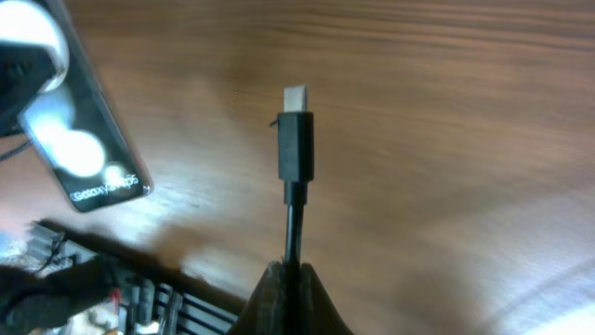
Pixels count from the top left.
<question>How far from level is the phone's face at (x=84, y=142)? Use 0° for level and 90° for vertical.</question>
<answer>24 deg</answer>
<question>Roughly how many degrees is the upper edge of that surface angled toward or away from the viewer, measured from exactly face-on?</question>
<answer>Toward by 18 deg</answer>
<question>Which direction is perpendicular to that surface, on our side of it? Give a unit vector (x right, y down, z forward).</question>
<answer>(-0.05, 0.31, -0.95)</answer>
